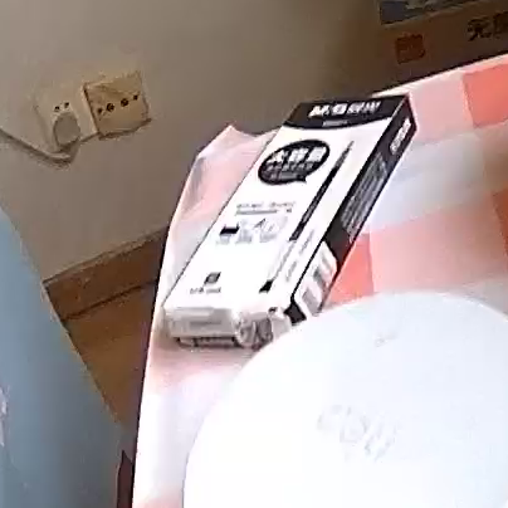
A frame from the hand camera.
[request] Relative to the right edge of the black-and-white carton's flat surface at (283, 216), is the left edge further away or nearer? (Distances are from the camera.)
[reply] Further away.
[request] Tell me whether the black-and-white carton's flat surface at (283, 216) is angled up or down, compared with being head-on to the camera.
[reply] Up.
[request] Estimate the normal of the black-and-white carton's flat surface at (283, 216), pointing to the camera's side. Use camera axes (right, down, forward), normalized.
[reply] [-0.35, -0.77, -0.54]
